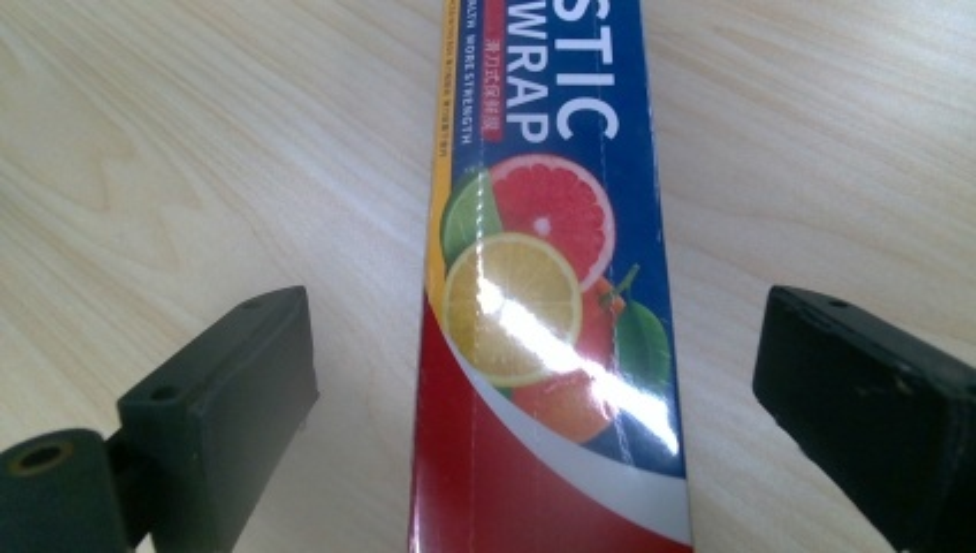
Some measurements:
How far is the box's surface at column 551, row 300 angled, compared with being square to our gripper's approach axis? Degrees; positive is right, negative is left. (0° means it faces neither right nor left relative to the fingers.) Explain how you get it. Normal (right, down, forward): (-0.09, -0.30, -0.95)
Fingers: (-0.01, -0.31, 0.95)
Result: -7
